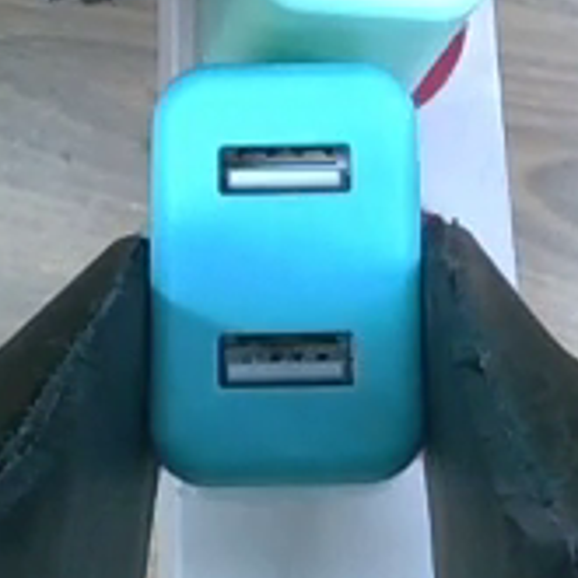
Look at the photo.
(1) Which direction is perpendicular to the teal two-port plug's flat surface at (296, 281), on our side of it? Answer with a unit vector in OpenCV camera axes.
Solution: x=-0.05, y=0.12, z=-0.99
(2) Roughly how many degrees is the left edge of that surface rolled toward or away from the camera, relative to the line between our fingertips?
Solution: 0°.
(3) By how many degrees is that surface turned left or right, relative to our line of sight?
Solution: Left by 3°.
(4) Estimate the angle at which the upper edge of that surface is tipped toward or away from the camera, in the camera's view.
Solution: Toward by 7°.
